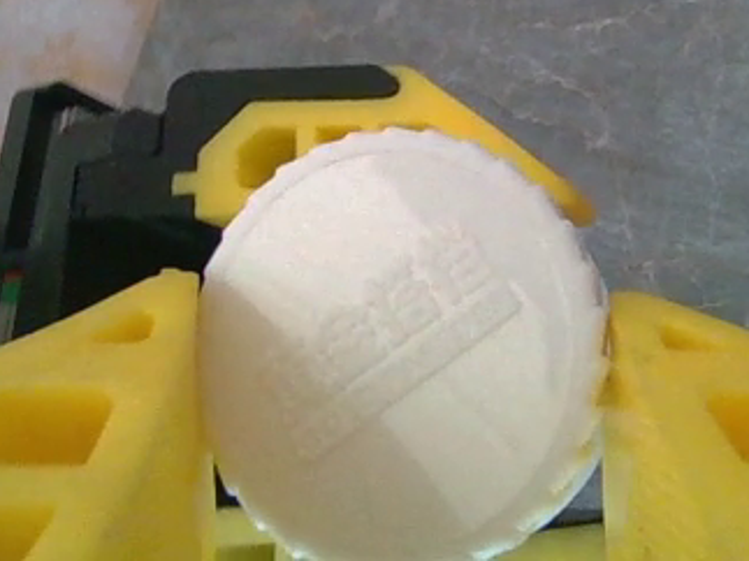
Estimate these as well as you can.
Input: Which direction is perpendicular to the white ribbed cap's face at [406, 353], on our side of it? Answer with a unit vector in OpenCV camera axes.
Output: x=-0.14, y=0.04, z=-0.99
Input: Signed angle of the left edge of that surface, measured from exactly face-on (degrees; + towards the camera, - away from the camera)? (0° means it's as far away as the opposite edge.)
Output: -6
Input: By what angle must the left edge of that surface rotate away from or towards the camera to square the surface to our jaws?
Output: turn it 6° towards the camera
